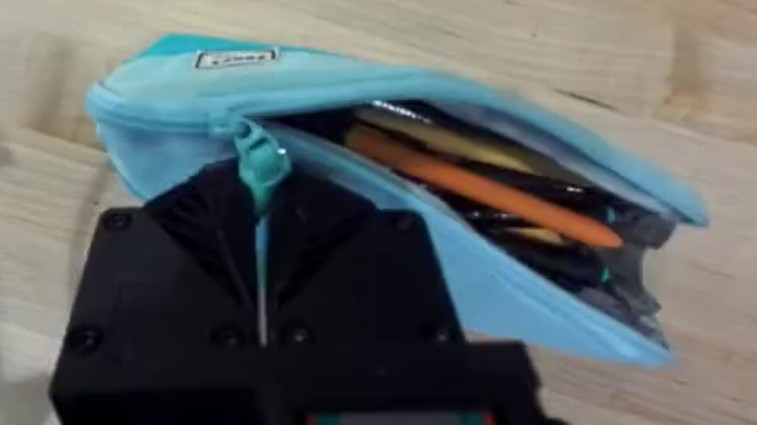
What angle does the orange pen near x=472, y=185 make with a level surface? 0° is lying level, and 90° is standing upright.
1°
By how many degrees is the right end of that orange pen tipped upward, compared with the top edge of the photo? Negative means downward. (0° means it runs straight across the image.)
-21
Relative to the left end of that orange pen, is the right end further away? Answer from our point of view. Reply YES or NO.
YES
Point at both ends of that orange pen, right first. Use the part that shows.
x=621, y=243 and x=345, y=136
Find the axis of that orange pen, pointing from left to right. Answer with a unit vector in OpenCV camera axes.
[0.91, 0.35, 0.22]
